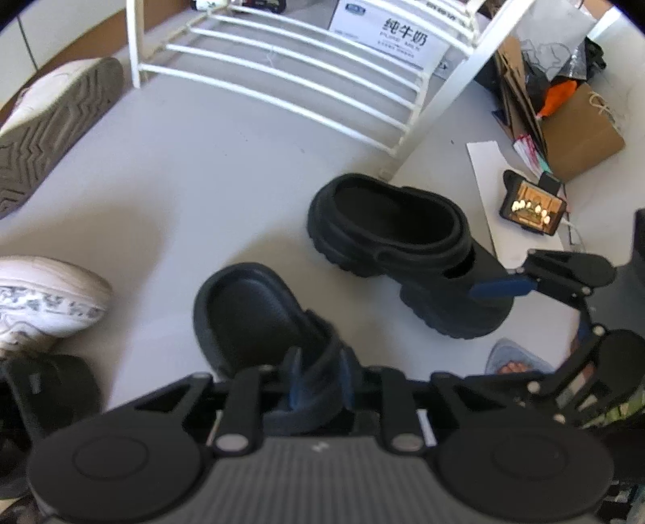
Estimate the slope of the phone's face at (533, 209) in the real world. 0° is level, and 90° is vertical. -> 51°
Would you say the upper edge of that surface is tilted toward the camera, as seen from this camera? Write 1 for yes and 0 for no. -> 1
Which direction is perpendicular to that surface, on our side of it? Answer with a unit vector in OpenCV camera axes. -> [0.06, 0.52, -0.85]
